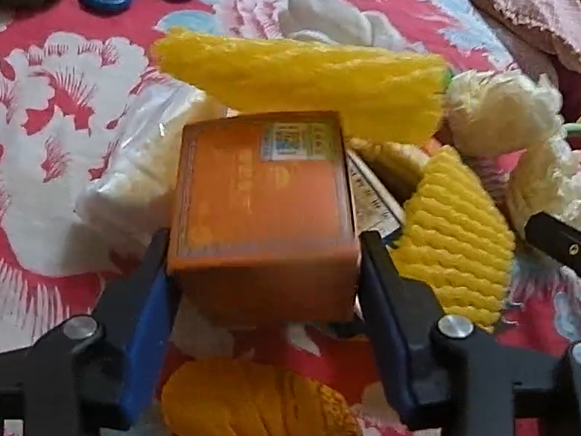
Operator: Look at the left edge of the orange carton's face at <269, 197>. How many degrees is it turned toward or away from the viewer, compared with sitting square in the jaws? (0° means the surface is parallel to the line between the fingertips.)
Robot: Away from the viewer by 6°.
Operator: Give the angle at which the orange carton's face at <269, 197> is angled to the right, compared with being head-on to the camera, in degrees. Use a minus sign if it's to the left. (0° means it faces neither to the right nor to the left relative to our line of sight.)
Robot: -7
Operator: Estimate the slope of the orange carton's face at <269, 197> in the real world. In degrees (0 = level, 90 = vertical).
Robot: 28°.
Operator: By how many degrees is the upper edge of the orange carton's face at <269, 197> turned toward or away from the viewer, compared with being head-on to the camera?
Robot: Away from the viewer by 26°.
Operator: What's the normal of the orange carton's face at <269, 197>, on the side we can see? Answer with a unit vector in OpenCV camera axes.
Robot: x=-0.06, y=-0.40, z=-0.92
